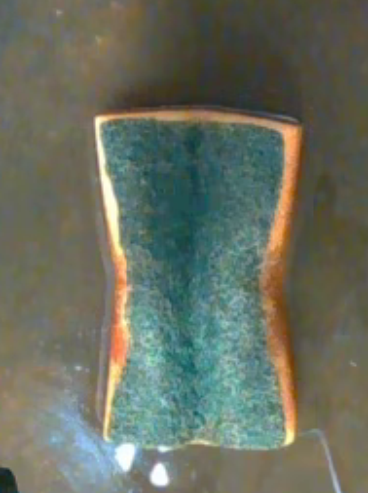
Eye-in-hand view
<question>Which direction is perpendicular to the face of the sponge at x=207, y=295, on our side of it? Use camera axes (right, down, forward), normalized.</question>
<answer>x=0.05, y=0.14, z=-0.99</answer>
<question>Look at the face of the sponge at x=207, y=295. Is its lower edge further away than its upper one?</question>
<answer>yes</answer>
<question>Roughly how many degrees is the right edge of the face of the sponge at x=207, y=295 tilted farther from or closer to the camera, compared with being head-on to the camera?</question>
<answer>farther from the camera by 5 degrees</answer>
